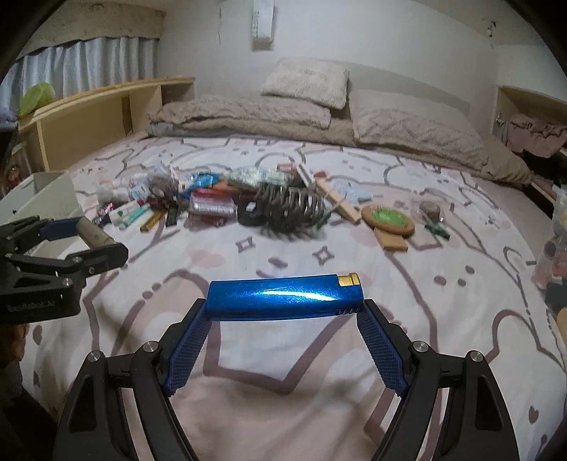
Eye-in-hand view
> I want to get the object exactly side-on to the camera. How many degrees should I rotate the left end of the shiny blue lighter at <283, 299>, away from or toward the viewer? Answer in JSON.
{"turn": "toward", "degrees": 3}
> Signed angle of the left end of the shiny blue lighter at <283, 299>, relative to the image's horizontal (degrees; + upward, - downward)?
-3
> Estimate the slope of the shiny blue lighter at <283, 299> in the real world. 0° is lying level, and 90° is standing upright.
5 degrees.
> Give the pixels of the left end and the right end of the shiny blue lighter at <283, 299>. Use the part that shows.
<203, 301> and <363, 292>
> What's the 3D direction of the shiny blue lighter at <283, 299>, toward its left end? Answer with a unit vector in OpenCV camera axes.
x=-1.00, y=0.06, z=0.02
